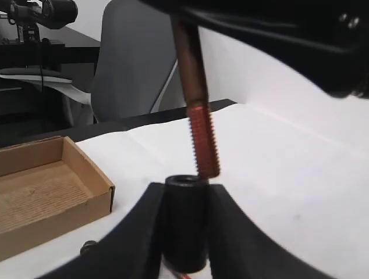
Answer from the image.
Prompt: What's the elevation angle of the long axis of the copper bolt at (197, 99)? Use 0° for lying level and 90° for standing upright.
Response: 66°

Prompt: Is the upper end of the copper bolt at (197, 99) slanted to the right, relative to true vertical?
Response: no

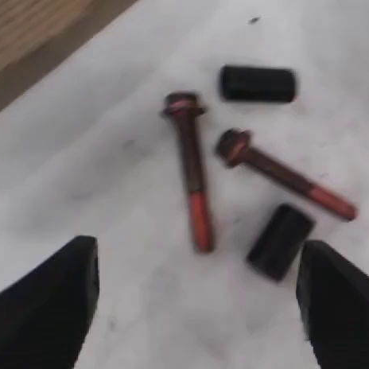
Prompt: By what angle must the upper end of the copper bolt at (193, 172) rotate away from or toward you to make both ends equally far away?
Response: turn it 3° toward me

